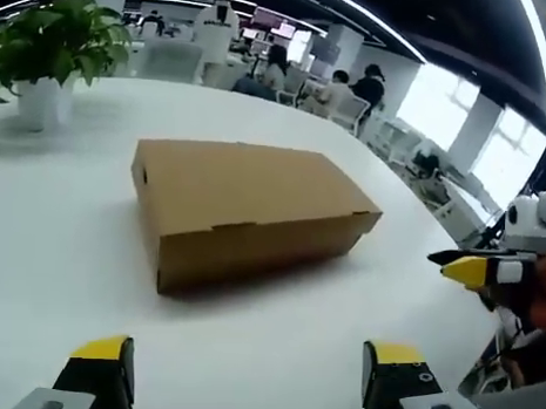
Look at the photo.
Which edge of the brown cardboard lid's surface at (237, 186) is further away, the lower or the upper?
upper
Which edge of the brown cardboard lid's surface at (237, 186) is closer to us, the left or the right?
left
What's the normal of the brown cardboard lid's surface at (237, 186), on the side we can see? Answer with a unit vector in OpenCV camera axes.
[0.36, -0.76, -0.54]
